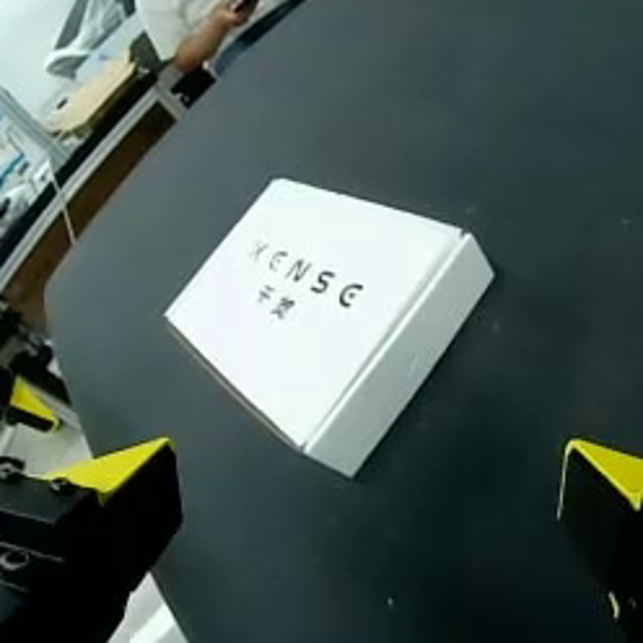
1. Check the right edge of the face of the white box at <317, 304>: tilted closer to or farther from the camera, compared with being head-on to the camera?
Closer to the camera
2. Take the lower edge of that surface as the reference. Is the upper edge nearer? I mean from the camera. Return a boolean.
False
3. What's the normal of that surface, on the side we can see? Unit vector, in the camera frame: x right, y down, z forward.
x=-0.56, y=-0.51, z=-0.65
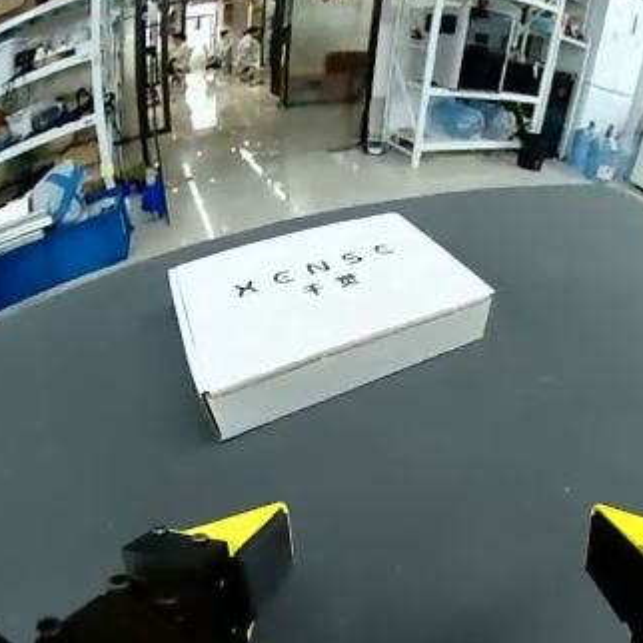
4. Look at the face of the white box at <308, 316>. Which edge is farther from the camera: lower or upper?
The upper edge
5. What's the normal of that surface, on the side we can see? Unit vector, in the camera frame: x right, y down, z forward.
x=-0.04, y=-0.76, z=-0.65
